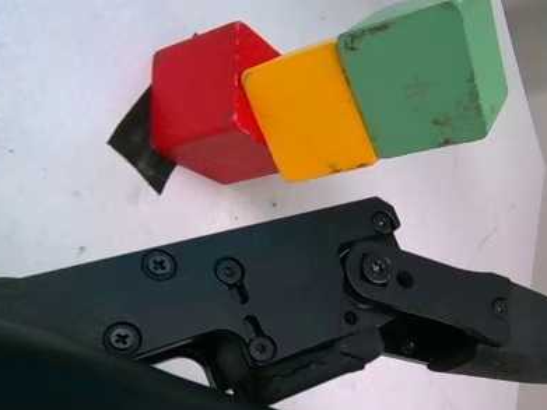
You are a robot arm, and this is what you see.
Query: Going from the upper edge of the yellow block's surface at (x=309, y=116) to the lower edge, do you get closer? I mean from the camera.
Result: no
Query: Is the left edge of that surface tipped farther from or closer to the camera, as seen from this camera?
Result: farther
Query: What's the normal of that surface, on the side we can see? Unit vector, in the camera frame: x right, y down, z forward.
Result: x=-0.47, y=0.43, z=-0.77
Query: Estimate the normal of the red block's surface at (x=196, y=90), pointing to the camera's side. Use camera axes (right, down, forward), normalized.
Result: x=-0.64, y=-0.25, z=-0.72
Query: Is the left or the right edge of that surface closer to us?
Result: right
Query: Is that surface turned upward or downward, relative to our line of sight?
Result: up
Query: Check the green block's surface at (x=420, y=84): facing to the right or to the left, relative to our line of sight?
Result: left
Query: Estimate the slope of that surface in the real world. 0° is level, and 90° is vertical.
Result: 86°
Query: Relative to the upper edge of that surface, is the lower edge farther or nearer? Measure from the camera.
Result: farther
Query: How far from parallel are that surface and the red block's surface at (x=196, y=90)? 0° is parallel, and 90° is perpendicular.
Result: 47°
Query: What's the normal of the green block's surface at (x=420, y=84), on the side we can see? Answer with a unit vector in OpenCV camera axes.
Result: x=-0.39, y=0.51, z=-0.77
